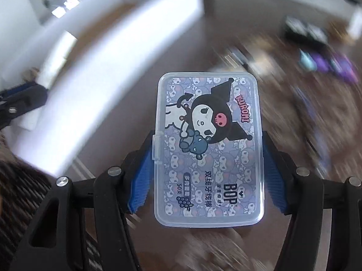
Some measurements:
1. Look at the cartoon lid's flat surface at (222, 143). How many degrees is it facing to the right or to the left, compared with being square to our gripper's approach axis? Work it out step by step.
Normal (right, down, forward): [-0.10, -0.10, -0.99]
Fingers: [0.12, -0.50, 0.86]
Result: 2° right
